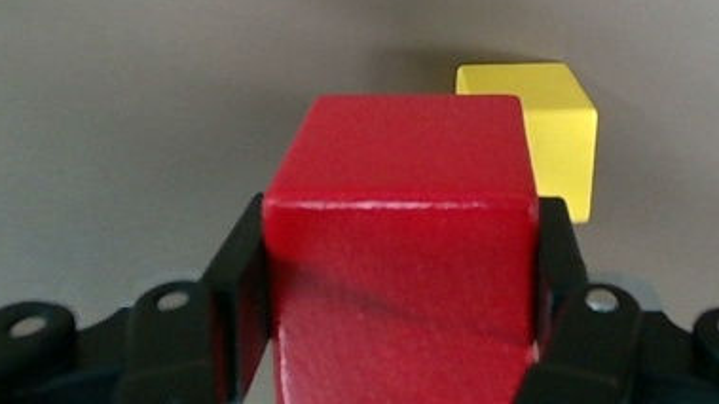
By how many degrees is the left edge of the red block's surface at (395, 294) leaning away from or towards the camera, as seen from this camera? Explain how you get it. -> Normal (right, down, forward): (-0.12, 0.44, -0.89)
Result: 5 degrees away
